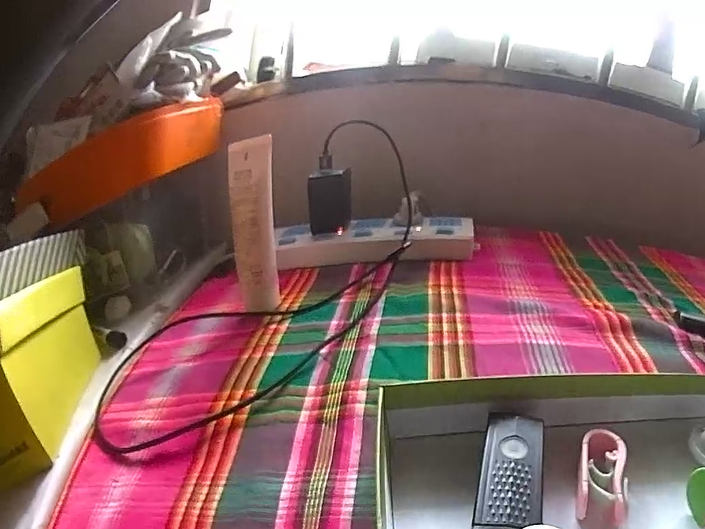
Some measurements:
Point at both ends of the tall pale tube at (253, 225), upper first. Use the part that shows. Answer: (251, 137) and (263, 314)
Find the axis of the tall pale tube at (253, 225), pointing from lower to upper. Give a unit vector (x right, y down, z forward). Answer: (-0.07, -0.96, -0.28)
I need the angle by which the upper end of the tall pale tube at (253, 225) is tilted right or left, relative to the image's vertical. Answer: 4 degrees left
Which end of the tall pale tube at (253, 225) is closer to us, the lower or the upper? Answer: The upper end
